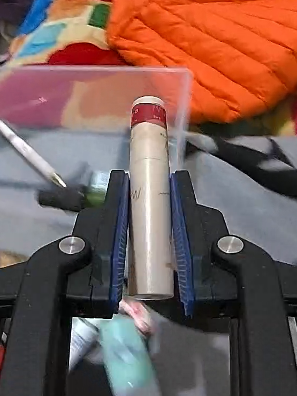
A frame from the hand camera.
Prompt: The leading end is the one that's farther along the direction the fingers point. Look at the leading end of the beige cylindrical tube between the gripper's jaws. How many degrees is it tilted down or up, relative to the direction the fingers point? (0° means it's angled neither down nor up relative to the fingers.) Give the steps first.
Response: Ends: upper (151, 96); lower (151, 299)
Axis, lower to upper (right, down, forward): x=0.00, y=-0.86, z=0.50
Fingers: x=-0.01, y=-0.53, z=0.85
Result: Up by 28 degrees.

